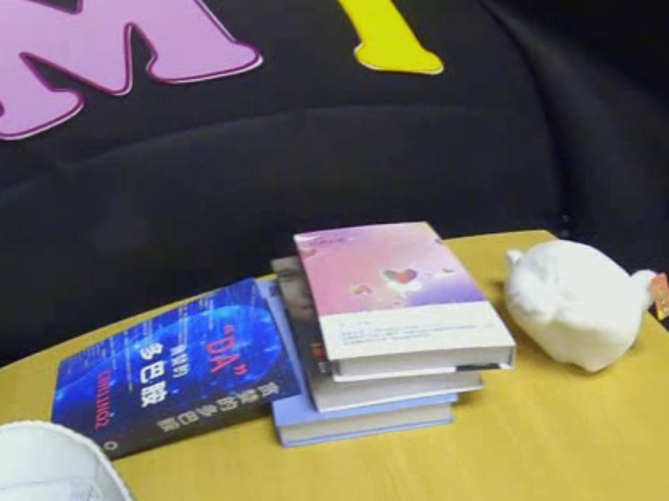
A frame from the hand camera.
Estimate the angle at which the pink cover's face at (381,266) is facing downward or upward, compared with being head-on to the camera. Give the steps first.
Normal (right, down, forward): x=-0.17, y=-0.85, z=-0.49
Result: 58 deg upward
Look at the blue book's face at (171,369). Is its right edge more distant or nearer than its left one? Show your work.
Normal (right, down, forward): x=-0.28, y=-0.81, z=-0.51
Result: Nearer
